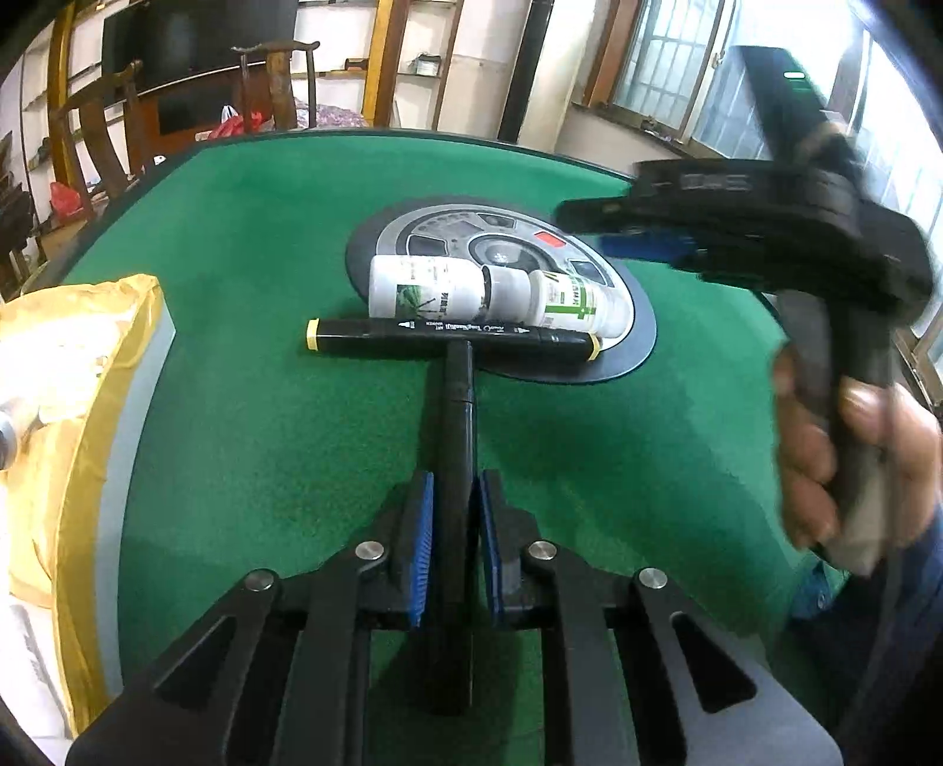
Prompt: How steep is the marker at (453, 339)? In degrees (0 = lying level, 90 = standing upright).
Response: 1°

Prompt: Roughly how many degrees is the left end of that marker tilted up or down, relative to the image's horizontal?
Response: Up by 2°

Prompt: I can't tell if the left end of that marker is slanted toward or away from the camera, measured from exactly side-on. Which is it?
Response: Toward

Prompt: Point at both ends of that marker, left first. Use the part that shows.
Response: (306, 336) and (600, 347)

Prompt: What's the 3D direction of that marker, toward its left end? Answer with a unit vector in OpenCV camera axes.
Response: [-0.97, -0.01, -0.23]

